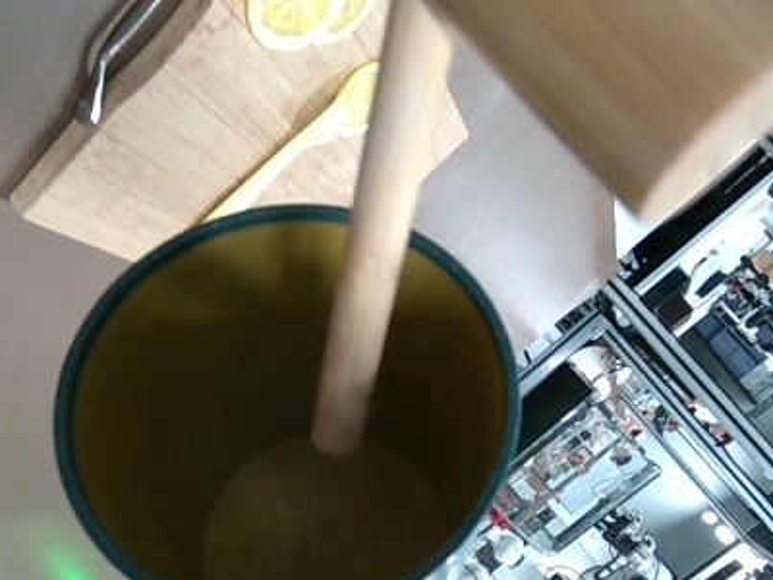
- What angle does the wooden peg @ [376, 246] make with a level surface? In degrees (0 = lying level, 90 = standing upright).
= 9°
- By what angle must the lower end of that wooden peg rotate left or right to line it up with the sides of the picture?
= turn it right by 12°
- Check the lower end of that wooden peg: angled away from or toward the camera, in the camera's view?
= away from the camera
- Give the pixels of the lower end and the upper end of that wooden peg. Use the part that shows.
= [332, 455] and [428, 2]
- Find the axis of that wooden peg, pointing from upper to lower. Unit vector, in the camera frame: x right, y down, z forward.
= x=-0.17, y=0.70, z=0.69
